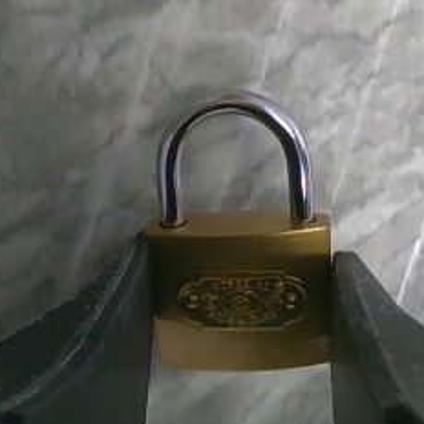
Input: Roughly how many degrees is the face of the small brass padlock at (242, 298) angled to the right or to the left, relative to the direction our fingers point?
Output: Right by 3°
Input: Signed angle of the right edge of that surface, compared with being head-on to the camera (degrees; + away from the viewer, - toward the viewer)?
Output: -1
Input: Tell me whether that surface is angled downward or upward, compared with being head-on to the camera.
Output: Down
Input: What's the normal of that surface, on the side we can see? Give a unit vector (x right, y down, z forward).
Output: x=-0.05, y=0.35, z=-0.94
